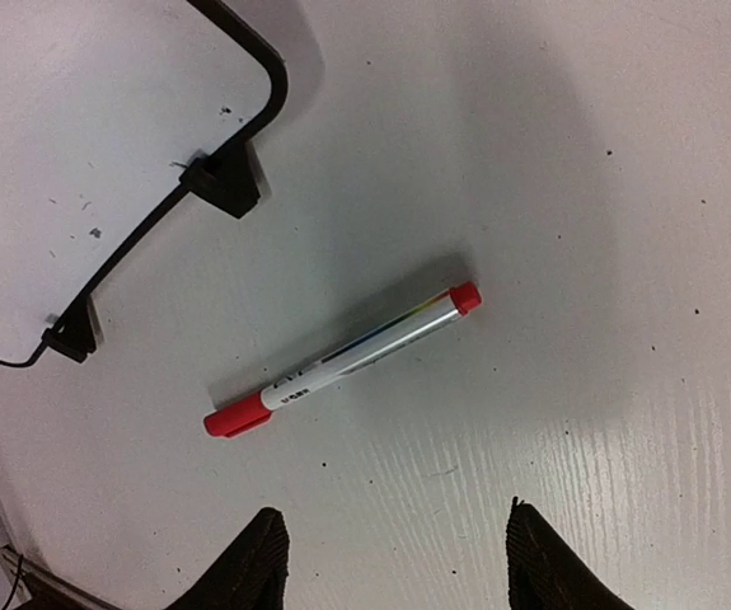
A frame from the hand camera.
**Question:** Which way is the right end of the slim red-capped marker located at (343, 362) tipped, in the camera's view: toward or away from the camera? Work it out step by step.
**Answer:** Ends: right (478, 290); left (207, 432)
Axis, left to right (right, down, forward): (0.79, -0.46, -0.41)
Result: toward the camera

